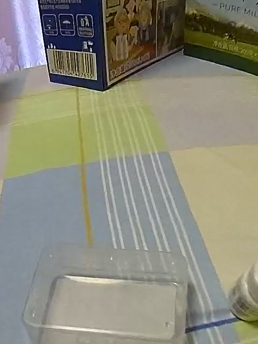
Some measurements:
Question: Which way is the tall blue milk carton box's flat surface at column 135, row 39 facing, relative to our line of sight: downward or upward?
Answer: Down

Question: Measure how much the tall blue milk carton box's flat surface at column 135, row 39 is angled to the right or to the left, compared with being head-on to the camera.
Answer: 58 degrees right

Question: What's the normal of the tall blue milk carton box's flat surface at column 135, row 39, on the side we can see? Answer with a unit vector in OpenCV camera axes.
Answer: [0.83, 0.30, -0.46]

